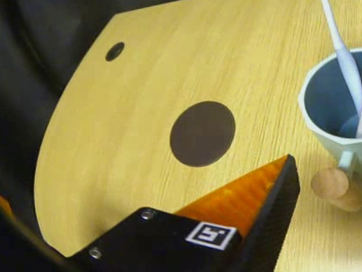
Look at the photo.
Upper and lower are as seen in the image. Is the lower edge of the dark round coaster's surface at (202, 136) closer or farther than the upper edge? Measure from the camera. Closer
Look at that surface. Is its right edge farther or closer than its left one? Closer
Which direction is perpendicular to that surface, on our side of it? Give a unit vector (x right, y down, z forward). x=-0.61, y=-0.37, z=-0.70
